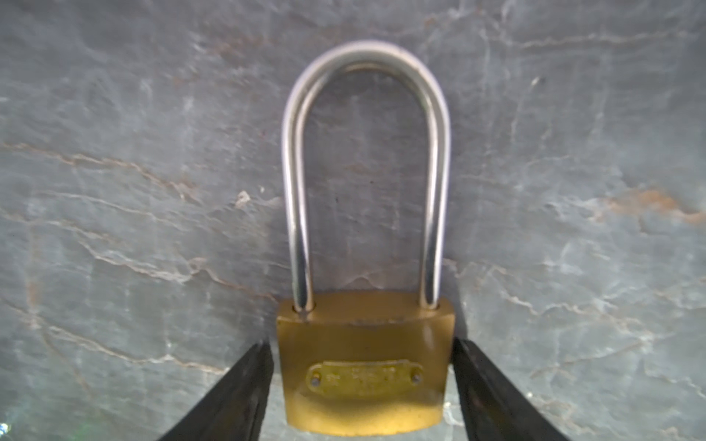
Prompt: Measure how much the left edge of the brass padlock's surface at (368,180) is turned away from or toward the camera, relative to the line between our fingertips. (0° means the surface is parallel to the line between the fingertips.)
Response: Away by 1°.

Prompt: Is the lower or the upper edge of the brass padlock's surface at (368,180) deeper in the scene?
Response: Lower.

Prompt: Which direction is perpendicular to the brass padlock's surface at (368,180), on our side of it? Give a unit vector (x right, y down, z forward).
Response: (-0.01, 0.31, -0.95)

